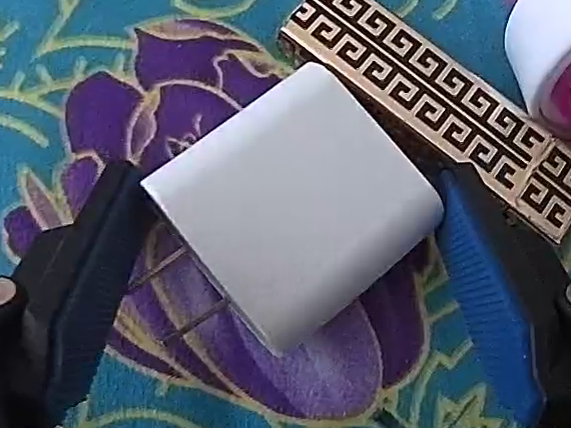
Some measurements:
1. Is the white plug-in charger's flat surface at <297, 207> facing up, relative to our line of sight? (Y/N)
Y
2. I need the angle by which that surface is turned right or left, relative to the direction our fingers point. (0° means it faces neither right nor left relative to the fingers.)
6° right.
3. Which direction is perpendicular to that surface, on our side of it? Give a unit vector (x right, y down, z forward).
(0.10, -0.19, -0.98)
